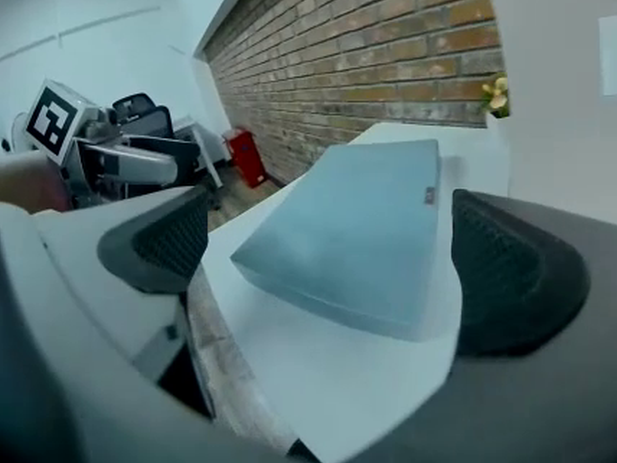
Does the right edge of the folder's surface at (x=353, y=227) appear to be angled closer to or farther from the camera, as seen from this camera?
closer
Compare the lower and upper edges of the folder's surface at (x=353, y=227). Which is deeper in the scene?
upper
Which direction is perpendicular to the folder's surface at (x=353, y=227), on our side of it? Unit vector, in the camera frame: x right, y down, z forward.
[-0.32, -0.66, -0.67]
